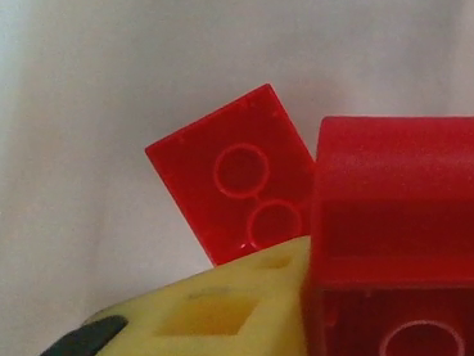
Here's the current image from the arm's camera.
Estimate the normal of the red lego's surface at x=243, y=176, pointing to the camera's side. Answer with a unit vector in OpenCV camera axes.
[0.05, 0.17, -0.98]

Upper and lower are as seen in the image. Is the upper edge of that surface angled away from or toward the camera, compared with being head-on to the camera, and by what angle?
9° toward the camera

